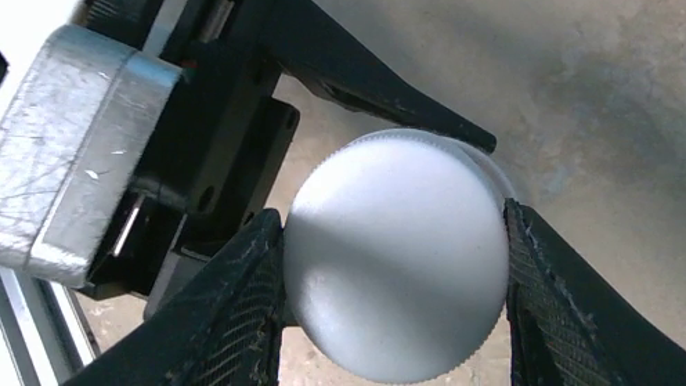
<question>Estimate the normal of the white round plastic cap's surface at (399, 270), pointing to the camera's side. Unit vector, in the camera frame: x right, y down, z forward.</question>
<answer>x=-0.21, y=0.08, z=-0.97</answer>
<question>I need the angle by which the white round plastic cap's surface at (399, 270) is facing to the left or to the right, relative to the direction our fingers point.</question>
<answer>Left by 8 degrees</answer>
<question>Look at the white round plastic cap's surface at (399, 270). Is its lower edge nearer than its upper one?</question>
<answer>No</answer>
